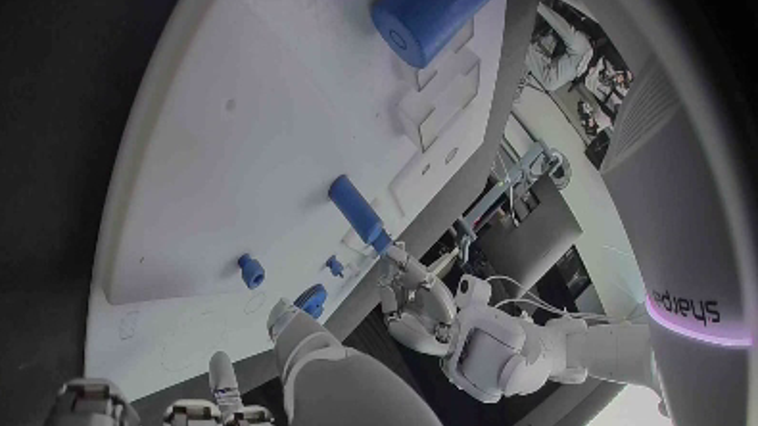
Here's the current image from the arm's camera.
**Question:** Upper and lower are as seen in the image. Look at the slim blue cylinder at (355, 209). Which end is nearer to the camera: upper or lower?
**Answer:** lower

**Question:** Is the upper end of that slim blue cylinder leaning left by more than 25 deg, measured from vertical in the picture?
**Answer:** yep

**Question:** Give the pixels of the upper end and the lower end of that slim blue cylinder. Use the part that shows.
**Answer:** (333, 181) and (376, 238)

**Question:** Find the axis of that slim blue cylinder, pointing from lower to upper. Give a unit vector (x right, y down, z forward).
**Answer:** (-0.64, -0.69, 0.34)

